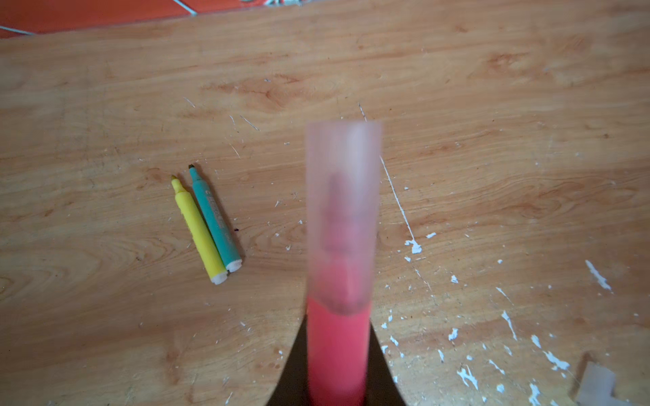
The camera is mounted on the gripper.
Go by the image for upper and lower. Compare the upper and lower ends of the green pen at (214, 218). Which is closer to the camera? Lower
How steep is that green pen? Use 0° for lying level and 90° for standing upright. 0 deg
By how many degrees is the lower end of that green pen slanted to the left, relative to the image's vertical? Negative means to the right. -23
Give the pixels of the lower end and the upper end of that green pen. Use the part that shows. (235, 270) and (191, 164)
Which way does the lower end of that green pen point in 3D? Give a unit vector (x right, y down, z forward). (0.52, 0.80, -0.29)
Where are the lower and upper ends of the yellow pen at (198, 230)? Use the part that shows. (223, 282) and (173, 175)
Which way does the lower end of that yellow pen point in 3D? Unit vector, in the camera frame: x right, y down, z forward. (0.56, 0.78, -0.27)
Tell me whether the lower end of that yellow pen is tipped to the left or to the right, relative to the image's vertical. Right
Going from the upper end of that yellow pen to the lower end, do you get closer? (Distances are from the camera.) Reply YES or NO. YES
